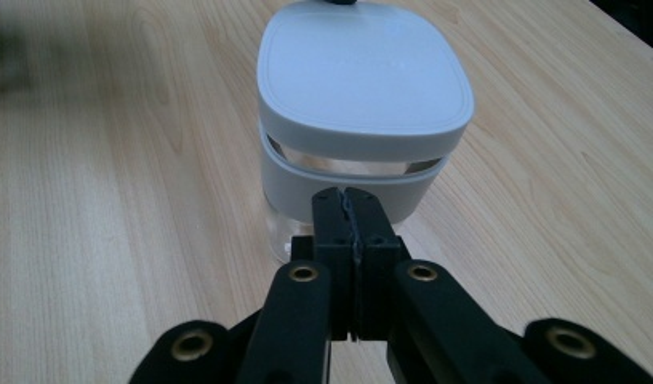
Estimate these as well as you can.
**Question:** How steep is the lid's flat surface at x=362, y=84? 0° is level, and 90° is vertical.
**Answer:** 1 degree.

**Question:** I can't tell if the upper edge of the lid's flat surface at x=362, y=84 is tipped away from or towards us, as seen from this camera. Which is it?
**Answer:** Away.

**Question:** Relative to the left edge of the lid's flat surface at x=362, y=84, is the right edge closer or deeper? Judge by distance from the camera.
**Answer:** Deeper.

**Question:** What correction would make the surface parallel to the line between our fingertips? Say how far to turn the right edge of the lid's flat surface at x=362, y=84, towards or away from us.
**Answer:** Turn it 4 degrees towards us.

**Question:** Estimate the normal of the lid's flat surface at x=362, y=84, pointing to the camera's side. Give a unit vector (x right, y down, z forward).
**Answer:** (0.11, -0.50, -0.86)

